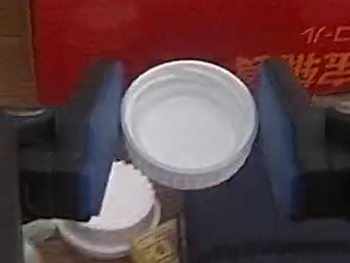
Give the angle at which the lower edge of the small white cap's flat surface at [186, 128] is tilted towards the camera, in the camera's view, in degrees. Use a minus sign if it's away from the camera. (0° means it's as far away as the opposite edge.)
19

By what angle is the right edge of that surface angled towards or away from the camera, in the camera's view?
3 degrees away

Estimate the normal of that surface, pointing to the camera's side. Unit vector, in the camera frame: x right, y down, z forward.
(0.04, -0.32, -0.95)

